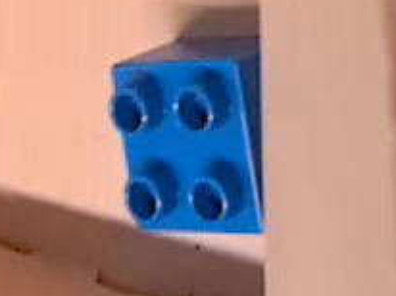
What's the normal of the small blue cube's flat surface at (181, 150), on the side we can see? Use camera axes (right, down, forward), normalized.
[-0.61, 0.27, -0.75]
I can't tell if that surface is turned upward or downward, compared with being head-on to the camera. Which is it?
Downward.
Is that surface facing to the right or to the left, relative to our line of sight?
To the left.
